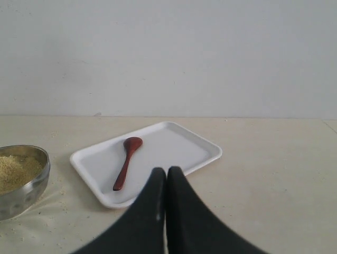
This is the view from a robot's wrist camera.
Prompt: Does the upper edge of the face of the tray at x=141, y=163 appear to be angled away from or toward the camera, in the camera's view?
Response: away from the camera

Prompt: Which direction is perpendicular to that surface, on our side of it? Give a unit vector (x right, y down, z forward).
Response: x=0.00, y=-0.89, z=-0.46

